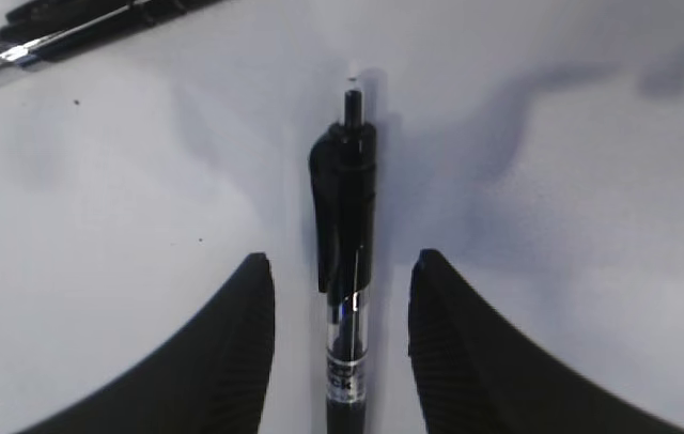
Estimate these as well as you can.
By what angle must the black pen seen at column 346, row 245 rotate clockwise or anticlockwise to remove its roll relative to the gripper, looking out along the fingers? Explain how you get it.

Ends: upper column 347, row 78; lower column 344, row 433
Axis, lower to upper (right, down, forward): (0.00, -0.88, -0.47)
Fingers: (-0.02, -0.51, 0.86)
Result: 0°

